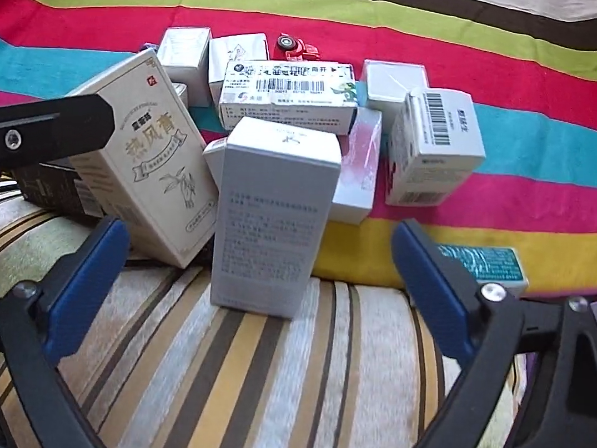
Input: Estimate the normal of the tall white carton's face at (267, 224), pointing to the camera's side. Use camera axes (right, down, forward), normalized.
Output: (-0.07, 0.52, -0.85)
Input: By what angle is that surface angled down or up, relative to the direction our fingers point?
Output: Up by 1°.
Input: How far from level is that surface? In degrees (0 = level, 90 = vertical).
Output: 47°.
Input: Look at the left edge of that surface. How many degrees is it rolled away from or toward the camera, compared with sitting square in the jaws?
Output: Away from the camera by 10°.
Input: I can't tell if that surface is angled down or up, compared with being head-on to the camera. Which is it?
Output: Down.
